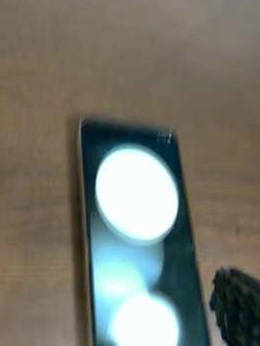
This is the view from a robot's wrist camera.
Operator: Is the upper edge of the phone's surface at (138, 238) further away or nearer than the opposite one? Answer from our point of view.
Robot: further away
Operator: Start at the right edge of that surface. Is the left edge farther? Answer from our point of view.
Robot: no
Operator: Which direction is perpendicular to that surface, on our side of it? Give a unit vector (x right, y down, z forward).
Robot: [0.47, -0.32, -0.82]
